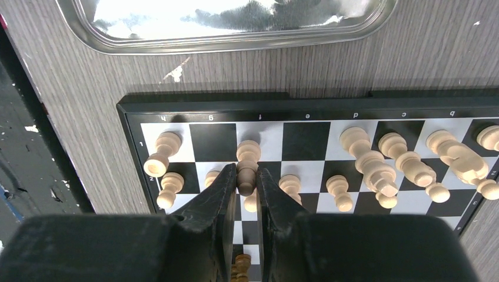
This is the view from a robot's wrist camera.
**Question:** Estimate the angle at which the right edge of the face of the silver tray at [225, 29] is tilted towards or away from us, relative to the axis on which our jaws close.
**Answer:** 0°.

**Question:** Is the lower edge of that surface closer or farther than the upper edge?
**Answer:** Farther.

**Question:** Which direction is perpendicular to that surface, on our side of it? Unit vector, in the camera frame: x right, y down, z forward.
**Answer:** [-0.01, 0.53, -0.85]

